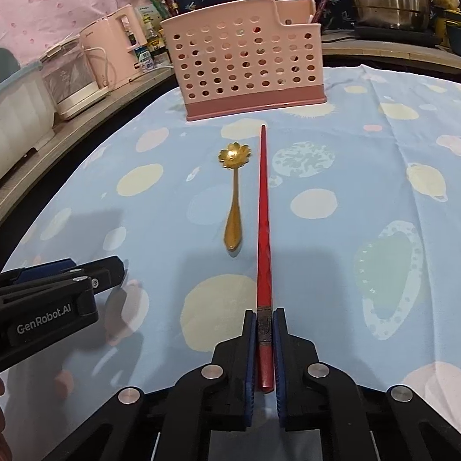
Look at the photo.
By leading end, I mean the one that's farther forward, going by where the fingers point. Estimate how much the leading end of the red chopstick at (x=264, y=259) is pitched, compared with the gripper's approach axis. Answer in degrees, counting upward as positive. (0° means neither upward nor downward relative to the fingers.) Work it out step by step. Ends: upper (x=263, y=125); lower (x=265, y=393)
Axis, lower to upper (right, down, forward): (0.08, -0.70, 0.71)
Fingers: (0.12, -0.18, 0.98)
Result: 34
